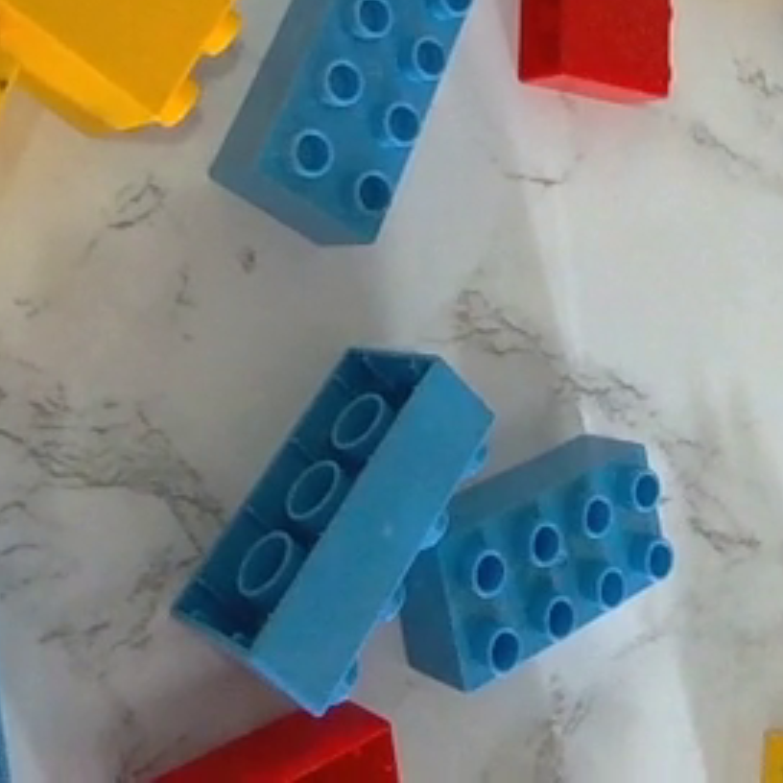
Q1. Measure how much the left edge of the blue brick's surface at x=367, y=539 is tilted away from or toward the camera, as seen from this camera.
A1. Toward the camera by 34°

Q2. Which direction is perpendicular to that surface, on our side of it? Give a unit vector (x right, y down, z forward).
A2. (0.57, 0.06, -0.82)

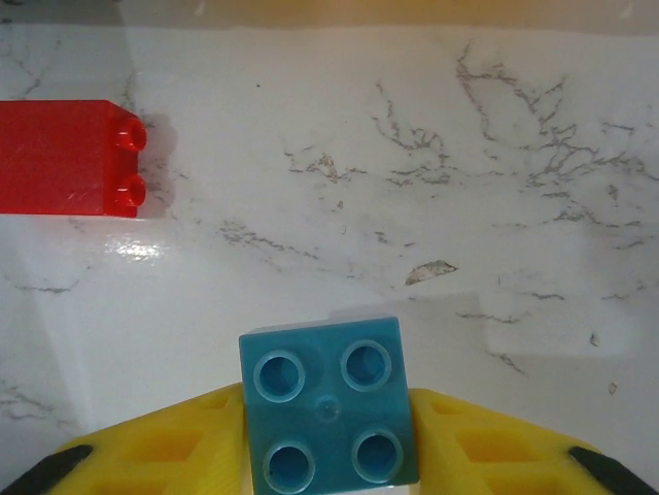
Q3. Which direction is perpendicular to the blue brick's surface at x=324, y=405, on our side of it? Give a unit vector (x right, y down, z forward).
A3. (0.02, -0.10, -0.99)

